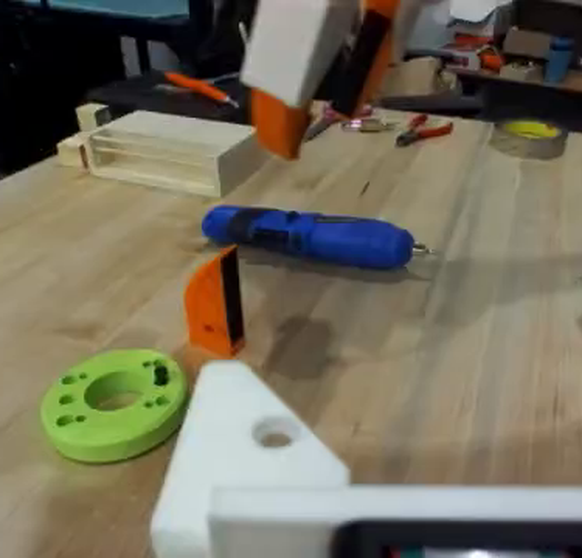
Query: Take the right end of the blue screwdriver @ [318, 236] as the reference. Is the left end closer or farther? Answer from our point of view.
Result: Farther
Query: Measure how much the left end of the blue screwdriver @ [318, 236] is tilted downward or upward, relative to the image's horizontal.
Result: Up by 8°
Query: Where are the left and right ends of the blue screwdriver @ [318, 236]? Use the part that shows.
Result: [202, 220] and [430, 252]
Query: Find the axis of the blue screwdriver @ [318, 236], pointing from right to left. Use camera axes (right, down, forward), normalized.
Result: [-0.92, -0.15, 0.35]
